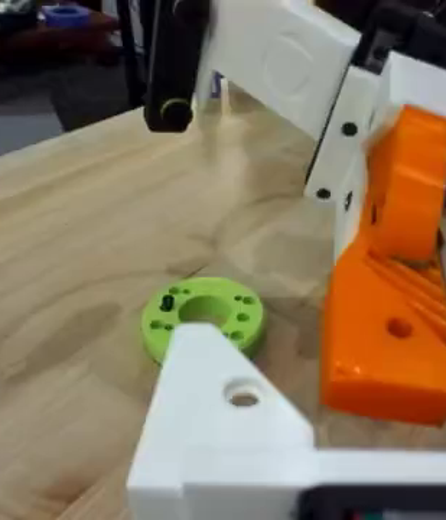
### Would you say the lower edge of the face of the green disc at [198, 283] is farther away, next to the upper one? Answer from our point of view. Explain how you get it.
Normal (right, down, forward): (-0.03, -0.80, -0.60)
Result: No

